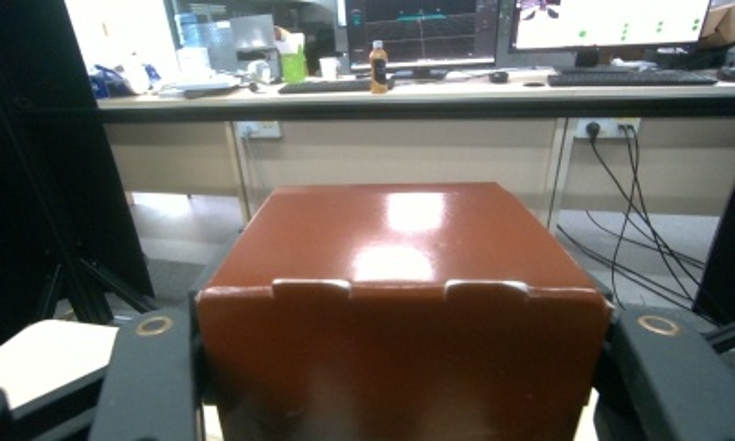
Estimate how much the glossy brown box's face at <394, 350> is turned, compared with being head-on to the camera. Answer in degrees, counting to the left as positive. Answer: -4
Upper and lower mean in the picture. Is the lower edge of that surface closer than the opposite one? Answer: No.
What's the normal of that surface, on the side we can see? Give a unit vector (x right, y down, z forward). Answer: x=0.00, y=0.30, z=-0.95
